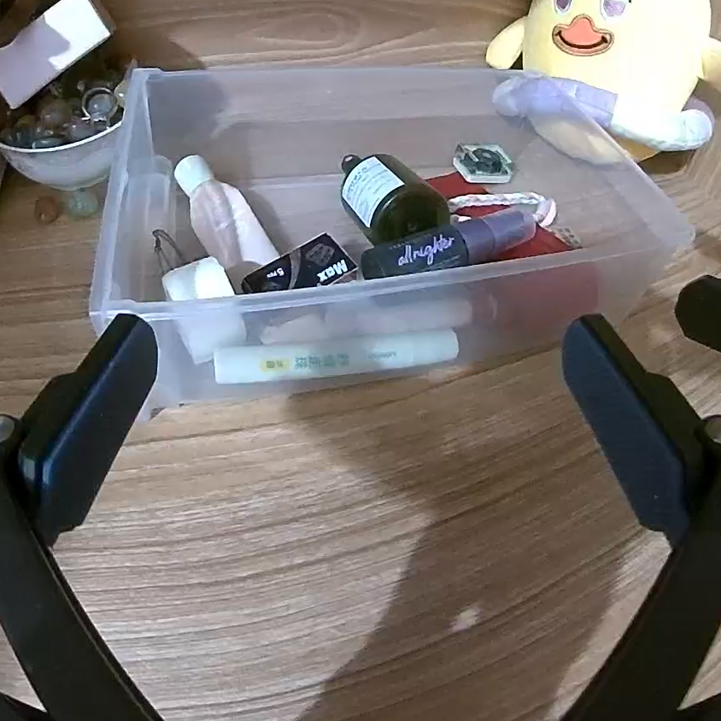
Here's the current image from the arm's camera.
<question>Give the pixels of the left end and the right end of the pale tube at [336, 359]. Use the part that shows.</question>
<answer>[214, 368] and [458, 343]</answer>
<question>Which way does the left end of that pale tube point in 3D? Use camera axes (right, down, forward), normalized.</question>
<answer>[-0.95, 0.11, -0.30]</answer>
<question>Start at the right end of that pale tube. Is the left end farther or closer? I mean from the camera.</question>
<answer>Closer</answer>
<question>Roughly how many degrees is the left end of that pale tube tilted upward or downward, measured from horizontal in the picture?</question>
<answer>6° downward</answer>
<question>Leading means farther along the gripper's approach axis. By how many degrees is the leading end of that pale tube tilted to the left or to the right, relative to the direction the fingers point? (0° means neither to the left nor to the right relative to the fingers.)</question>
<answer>73° to the right</answer>
